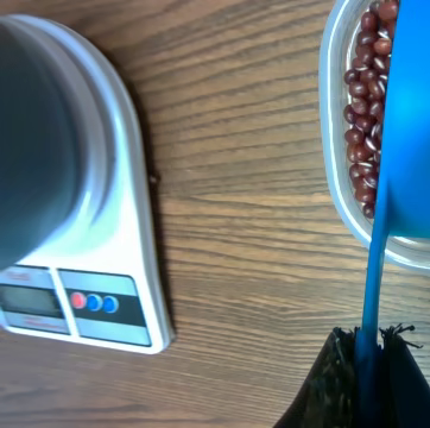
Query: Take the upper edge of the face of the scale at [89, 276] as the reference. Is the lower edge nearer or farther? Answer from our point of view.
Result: farther
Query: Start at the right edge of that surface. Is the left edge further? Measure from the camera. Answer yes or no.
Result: yes
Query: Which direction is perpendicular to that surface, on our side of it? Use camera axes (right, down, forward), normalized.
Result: x=-0.59, y=0.28, z=-0.76
